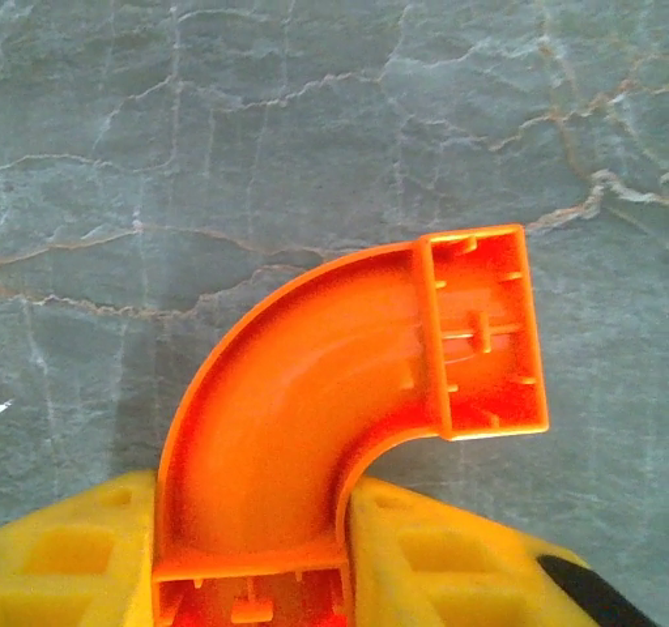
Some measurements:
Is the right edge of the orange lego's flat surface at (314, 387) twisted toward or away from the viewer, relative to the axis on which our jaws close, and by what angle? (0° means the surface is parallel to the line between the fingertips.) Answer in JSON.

{"direction": "toward", "degrees": 7}

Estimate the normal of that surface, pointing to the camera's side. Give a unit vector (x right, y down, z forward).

[0.03, -0.04, -1.00]

